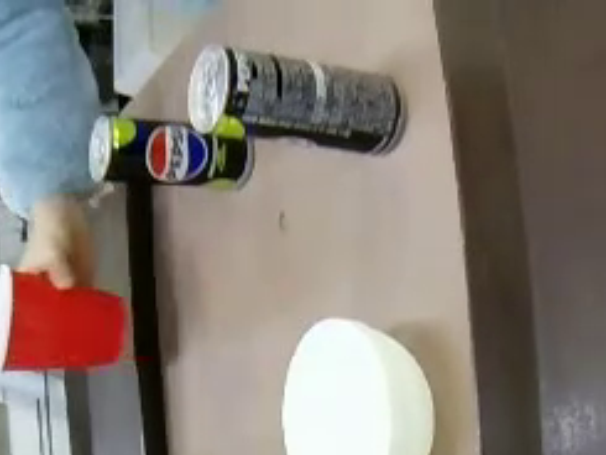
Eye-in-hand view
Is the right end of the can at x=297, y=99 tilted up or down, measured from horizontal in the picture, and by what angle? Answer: 11° down
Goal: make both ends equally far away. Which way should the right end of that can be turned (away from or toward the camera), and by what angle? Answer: turn it 29° toward the camera
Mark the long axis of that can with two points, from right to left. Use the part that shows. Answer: x=404, y=122 and x=190, y=82
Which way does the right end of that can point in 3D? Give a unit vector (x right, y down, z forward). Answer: [0.86, 0.10, 0.50]
